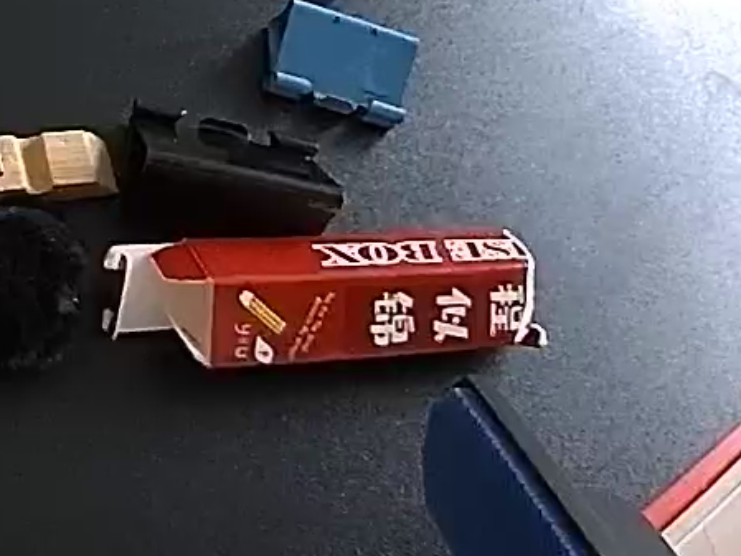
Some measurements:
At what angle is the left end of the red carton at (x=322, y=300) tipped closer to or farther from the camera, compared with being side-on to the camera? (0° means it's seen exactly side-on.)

29° closer.

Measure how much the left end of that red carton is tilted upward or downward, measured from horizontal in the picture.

2° down.

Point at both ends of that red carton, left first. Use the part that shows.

(x=104, y=304) and (x=538, y=289)

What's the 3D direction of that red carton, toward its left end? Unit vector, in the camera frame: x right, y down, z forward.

x=-0.86, y=0.02, z=-0.50

